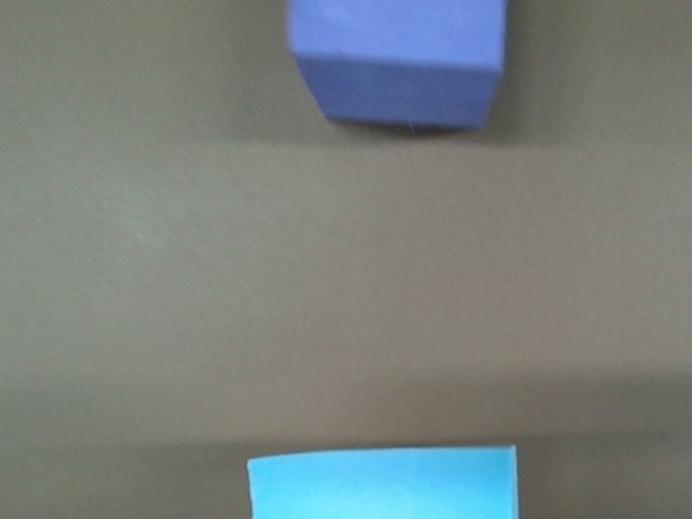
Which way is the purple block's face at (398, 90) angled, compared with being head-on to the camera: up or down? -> Down
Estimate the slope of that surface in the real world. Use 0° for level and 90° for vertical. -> 86°
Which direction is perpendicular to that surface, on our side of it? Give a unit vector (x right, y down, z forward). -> [-0.06, 0.99, -0.12]
